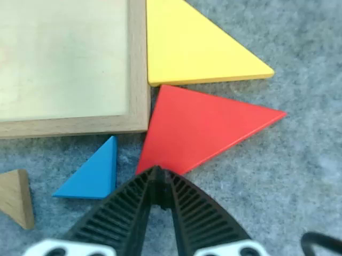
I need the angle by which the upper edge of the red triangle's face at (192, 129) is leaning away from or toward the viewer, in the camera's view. 8 degrees away from the viewer
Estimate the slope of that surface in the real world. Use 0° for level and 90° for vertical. 2 degrees
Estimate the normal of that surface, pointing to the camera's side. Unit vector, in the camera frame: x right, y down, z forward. [-0.15, -0.15, -0.98]
